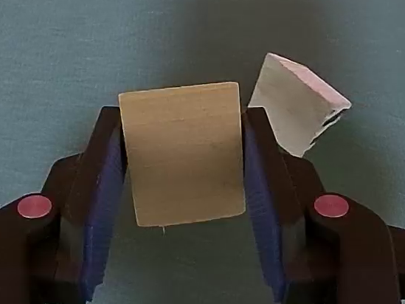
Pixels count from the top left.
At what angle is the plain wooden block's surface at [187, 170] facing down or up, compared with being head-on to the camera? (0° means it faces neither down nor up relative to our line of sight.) down by 34°
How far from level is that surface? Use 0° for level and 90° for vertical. 60°
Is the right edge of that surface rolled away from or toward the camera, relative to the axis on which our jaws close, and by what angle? toward by 3°
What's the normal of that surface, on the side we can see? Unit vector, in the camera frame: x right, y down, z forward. x=0.00, y=0.53, z=-0.85
